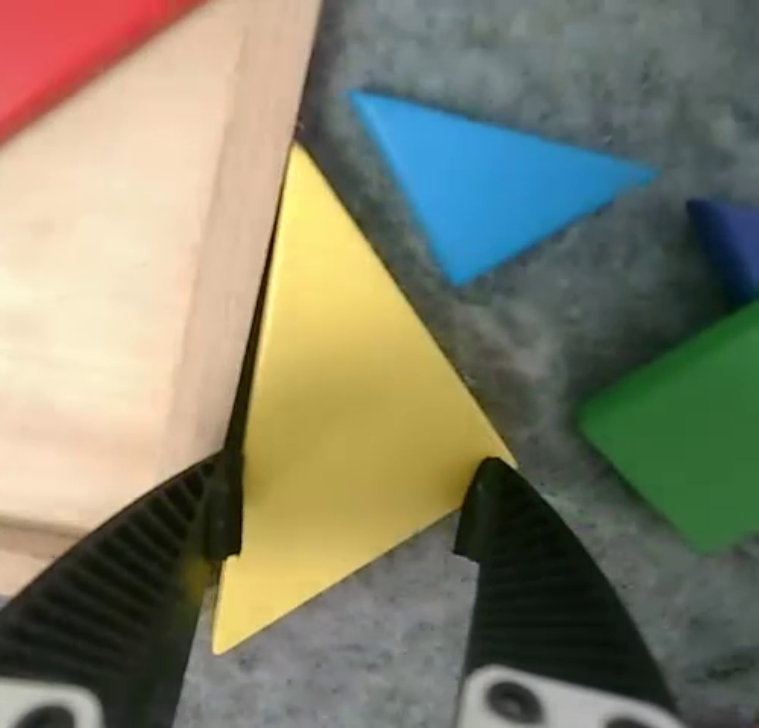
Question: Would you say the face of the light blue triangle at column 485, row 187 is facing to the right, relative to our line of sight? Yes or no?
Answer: yes

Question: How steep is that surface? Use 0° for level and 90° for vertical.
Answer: 0°

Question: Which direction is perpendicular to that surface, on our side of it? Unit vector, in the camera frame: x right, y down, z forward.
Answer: [0.15, 0.30, -0.94]

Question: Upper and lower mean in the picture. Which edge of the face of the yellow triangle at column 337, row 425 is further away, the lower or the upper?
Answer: lower

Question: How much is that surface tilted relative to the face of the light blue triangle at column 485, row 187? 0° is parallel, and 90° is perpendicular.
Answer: 1°

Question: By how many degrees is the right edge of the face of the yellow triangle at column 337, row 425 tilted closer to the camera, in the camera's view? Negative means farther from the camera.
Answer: -6

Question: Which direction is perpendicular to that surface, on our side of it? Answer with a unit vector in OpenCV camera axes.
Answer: [0.16, 0.31, -0.94]

